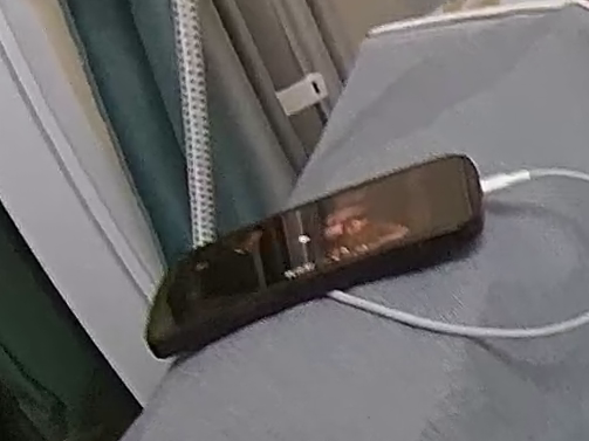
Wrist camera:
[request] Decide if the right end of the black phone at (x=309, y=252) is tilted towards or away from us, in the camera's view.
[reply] towards
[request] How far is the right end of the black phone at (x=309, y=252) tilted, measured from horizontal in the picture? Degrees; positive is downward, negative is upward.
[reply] -23
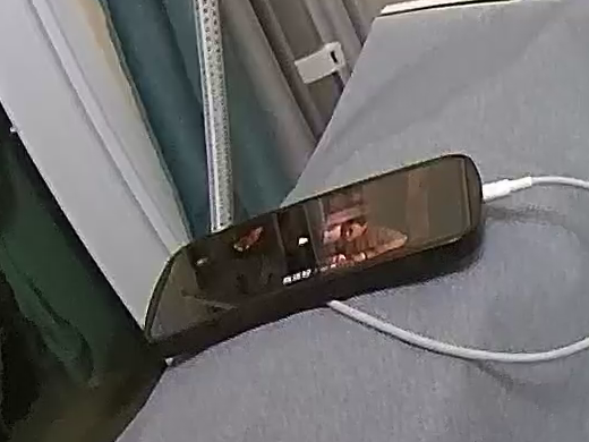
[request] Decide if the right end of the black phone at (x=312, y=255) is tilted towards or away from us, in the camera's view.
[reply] towards
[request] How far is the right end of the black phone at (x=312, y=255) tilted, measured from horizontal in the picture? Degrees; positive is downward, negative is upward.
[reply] -18
